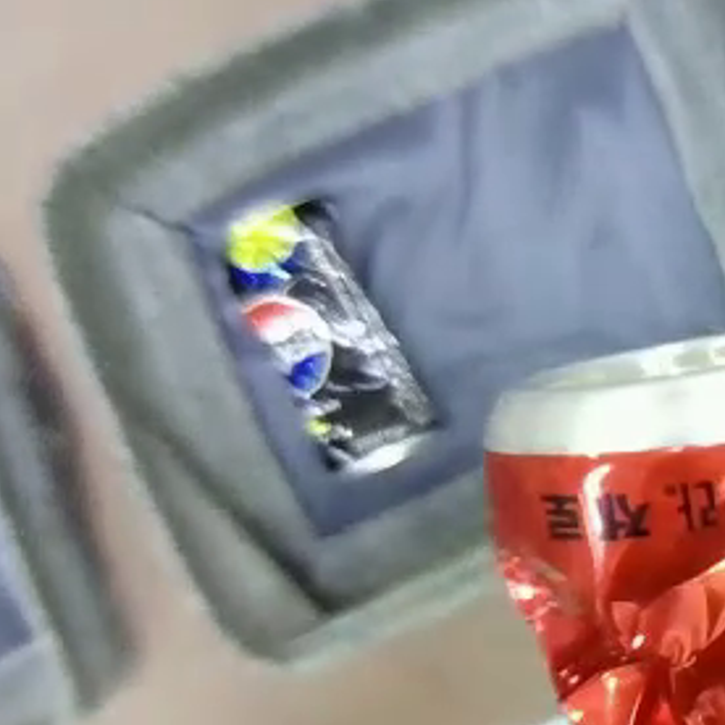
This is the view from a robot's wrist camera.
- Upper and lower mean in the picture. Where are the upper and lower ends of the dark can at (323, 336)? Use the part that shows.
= (250, 209) and (399, 461)
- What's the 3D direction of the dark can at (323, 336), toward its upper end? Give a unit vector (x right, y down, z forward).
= (-0.53, -0.85, -0.03)
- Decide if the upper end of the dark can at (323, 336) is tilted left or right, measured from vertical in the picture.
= Left.
